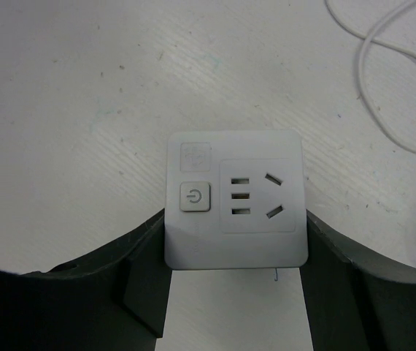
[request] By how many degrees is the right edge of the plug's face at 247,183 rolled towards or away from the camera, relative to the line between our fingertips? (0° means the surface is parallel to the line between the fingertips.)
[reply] 0°
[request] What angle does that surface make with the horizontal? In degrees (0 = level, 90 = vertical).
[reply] 10°
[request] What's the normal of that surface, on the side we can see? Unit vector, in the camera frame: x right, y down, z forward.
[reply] [-0.11, -0.12, -0.99]
